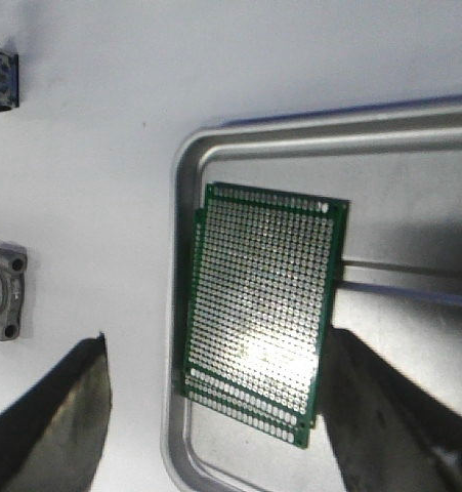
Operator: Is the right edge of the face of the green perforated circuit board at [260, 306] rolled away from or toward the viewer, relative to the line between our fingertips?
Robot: toward
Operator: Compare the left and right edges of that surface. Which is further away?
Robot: left
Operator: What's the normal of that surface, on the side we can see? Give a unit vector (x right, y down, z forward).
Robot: [-0.60, 0.03, -0.80]
